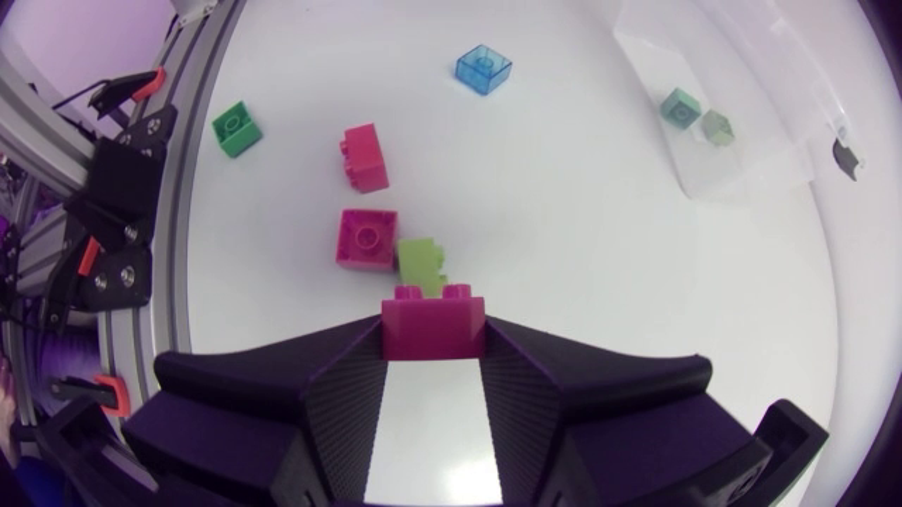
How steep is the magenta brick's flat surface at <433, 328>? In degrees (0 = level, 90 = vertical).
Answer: 13 degrees.
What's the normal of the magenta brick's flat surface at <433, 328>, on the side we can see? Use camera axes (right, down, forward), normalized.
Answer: (0.03, -0.02, -1.00)
